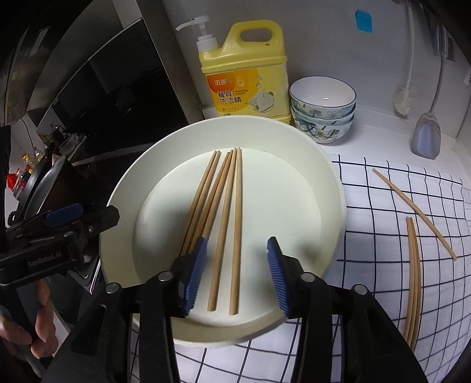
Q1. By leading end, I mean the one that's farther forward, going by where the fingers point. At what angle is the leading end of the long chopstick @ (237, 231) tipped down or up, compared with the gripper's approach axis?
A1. 43 degrees up.

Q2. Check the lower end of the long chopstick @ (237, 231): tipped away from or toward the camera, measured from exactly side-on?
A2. Toward.

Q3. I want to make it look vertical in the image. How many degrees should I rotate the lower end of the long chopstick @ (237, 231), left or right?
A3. Turn it 2 degrees right.

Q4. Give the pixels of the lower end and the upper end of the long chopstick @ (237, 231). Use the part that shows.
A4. (234, 315) and (240, 147)

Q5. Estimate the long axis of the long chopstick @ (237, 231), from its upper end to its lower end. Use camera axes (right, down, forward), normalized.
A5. x=-0.04, y=0.81, z=-0.58

